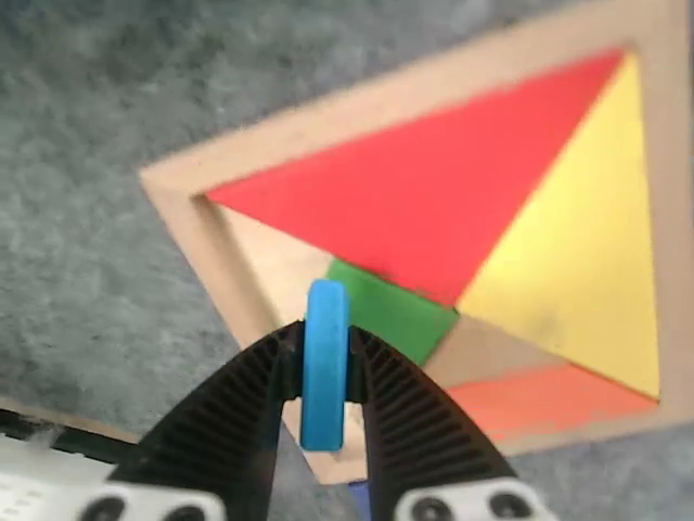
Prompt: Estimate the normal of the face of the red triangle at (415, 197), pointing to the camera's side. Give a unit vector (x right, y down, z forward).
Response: (-0.05, 0.49, -0.87)

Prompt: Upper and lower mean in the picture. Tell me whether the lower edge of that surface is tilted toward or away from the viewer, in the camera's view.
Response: away from the viewer

